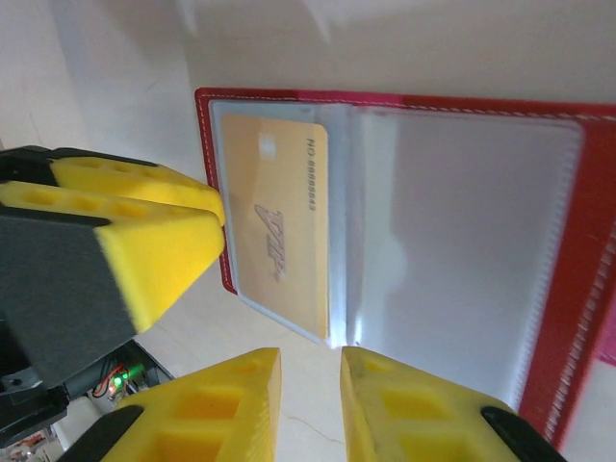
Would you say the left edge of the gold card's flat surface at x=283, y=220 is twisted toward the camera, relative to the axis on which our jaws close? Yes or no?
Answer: no
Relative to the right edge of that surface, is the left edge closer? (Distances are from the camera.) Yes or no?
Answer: no
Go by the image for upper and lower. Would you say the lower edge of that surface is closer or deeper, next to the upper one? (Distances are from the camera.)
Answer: deeper
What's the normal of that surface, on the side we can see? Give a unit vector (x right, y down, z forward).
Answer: x=-0.68, y=0.33, z=-0.66
